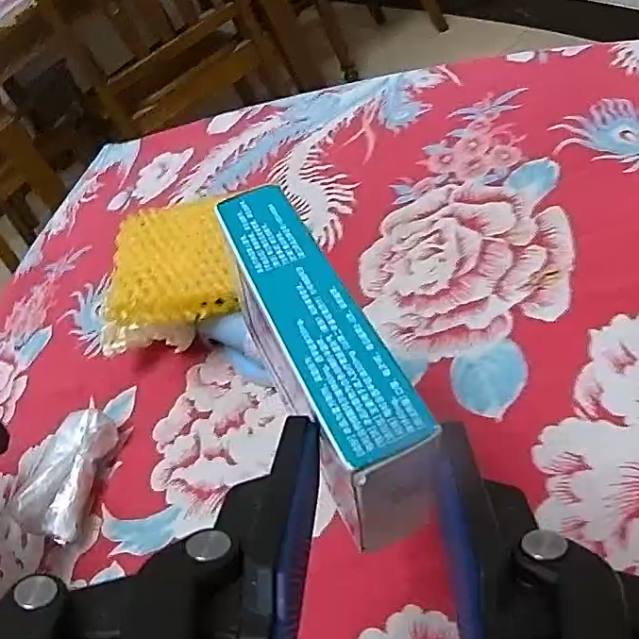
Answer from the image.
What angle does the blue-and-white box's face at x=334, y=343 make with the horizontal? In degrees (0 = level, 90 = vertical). 17 degrees
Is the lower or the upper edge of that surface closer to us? Lower
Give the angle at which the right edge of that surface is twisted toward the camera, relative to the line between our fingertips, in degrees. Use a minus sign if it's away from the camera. 2
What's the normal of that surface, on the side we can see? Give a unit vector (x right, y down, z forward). x=-0.11, y=-0.62, z=-0.77
